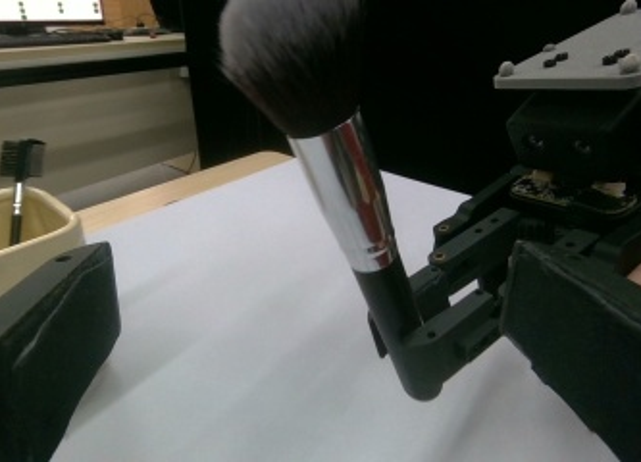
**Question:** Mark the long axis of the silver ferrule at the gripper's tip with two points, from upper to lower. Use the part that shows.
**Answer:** column 324, row 122 and column 379, row 269

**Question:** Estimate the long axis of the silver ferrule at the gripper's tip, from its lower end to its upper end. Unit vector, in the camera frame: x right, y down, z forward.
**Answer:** (-0.33, -0.76, -0.56)

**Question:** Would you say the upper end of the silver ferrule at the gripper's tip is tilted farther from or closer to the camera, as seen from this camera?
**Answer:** Closer

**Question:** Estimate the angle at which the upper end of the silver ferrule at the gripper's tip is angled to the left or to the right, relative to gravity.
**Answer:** 23° left

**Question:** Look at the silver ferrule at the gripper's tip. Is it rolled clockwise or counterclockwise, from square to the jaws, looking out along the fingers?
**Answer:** CCW

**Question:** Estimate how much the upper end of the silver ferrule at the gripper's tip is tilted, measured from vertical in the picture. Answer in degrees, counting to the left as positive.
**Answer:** 20

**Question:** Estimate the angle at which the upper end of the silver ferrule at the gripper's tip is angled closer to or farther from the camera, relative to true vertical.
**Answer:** 11° closer

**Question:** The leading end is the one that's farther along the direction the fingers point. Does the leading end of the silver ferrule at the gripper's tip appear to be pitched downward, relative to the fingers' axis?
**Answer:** Yes

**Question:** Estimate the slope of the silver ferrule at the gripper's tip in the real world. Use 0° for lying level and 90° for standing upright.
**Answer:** 65°

